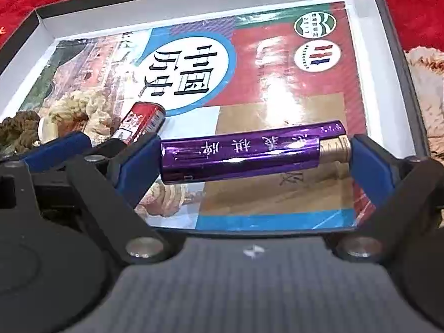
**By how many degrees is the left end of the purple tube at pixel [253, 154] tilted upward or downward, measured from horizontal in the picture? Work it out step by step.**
Ends: left [159, 165]; right [347, 138]
Result: down by 8°

